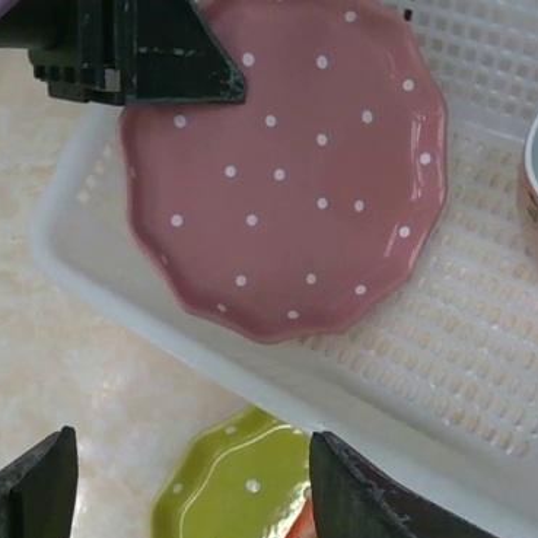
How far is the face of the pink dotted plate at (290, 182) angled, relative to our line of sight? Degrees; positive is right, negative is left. 23
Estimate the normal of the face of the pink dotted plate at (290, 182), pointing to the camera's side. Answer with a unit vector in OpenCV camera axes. x=0.36, y=0.07, z=-0.93
